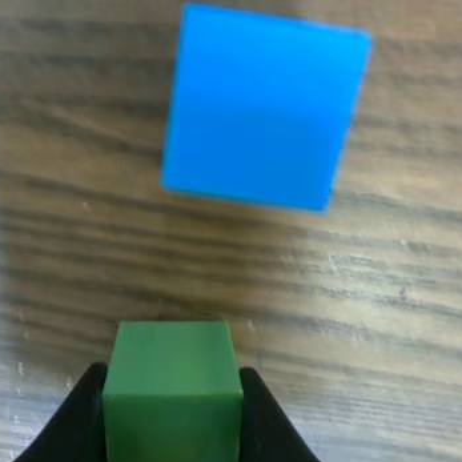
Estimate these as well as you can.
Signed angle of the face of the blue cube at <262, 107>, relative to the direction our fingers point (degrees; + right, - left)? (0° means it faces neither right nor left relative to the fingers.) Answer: -2
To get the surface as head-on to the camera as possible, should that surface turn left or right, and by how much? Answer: turn it left by 7 degrees
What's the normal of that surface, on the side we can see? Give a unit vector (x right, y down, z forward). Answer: [0.06, 0.30, -0.95]
